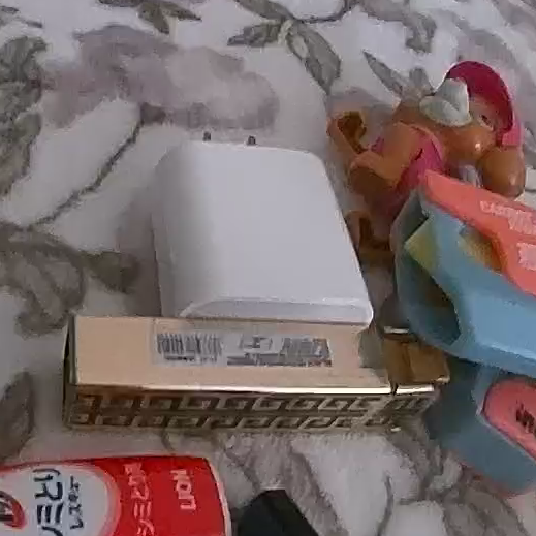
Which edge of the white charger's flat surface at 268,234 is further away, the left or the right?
Right.

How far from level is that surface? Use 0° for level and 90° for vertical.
1 degree.

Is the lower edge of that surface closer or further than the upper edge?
Closer.

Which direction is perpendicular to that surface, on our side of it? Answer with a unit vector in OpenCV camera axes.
(0.32, -0.58, -0.75)

